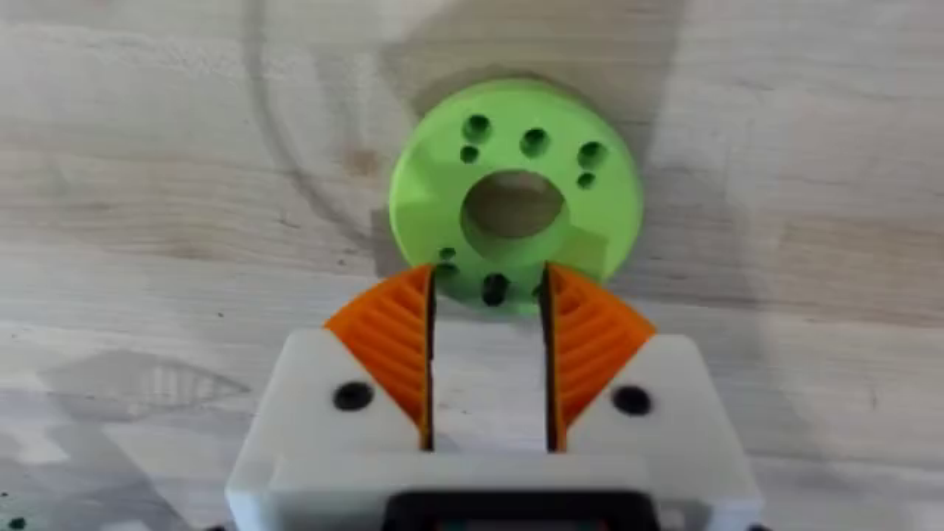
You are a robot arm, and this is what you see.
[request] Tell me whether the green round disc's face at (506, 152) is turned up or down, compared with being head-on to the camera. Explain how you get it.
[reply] Normal (right, down, forward): x=-0.06, y=0.52, z=-0.85
Result: Down.
